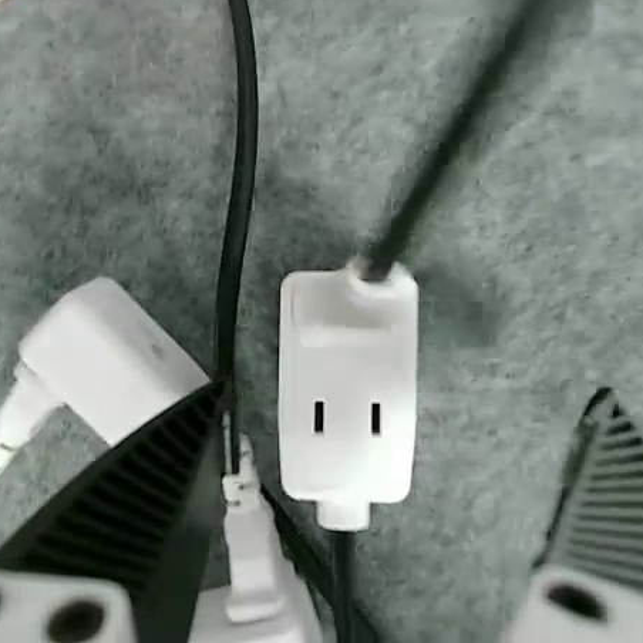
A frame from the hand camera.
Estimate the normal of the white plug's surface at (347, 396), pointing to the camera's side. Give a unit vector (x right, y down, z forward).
(-0.16, 0.11, -0.98)
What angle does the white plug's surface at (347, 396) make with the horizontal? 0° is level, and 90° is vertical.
7°
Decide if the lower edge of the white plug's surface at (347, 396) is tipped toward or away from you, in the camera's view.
Away
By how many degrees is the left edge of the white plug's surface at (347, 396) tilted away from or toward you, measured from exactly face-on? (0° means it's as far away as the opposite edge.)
Away by 7°
